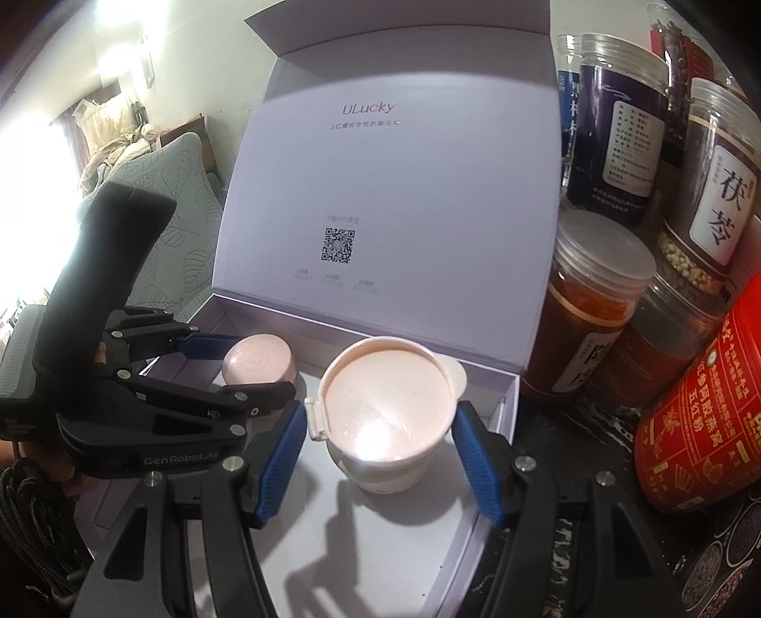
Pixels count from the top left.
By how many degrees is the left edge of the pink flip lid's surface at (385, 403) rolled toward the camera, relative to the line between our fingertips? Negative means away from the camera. -7
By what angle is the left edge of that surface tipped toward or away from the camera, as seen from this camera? 6° away
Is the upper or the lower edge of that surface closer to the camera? Lower
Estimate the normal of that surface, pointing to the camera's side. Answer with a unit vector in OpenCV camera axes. [-0.11, -0.68, -0.72]
